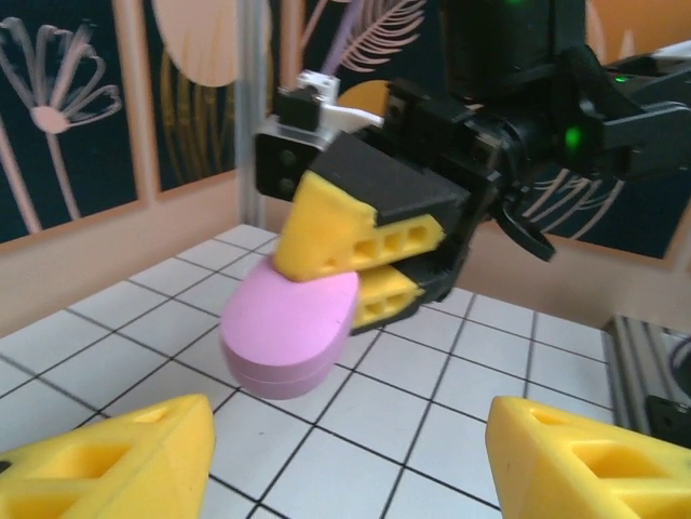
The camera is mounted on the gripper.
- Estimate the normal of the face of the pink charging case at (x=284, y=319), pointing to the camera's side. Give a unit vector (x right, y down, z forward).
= [0.03, -0.71, -0.70]
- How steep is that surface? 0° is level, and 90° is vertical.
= 19 degrees
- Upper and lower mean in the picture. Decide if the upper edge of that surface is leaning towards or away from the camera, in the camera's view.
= away
